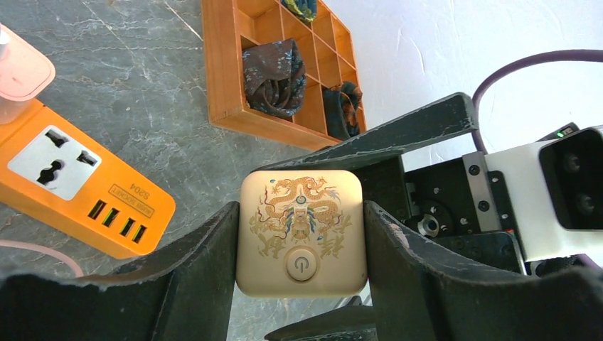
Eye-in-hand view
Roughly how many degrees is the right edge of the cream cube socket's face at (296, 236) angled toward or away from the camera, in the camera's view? Toward by 3°.
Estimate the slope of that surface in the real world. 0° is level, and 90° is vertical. 58°.
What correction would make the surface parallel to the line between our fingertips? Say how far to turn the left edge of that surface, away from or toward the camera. Turn it toward the camera by 1°.
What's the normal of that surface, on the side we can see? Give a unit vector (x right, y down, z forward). (-0.03, -0.22, -0.97)
